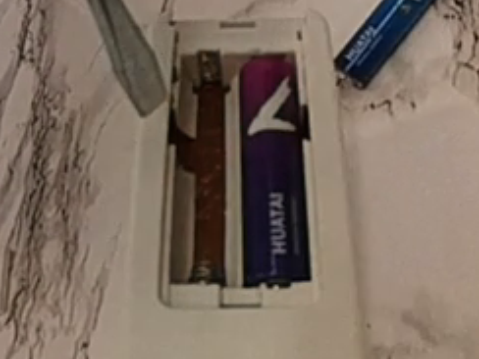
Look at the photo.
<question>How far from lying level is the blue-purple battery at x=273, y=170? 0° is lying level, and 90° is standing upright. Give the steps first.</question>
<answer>Ends: upper x=268, y=56; lower x=277, y=284
Axis, lower to upper (right, down, forward): [-0.01, -0.88, 0.48]
Up: [-0.61, -0.40, -0.69]
Result: 2 degrees</answer>
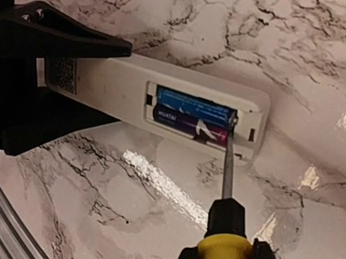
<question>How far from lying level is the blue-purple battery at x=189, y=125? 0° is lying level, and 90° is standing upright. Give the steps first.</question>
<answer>Ends: left x=152, y=111; right x=227, y=140
Axis, right to left (right, down, forward): [-0.86, -0.34, 0.39]
Up: [-0.47, -0.06, -0.88]
Result: 5 degrees</answer>
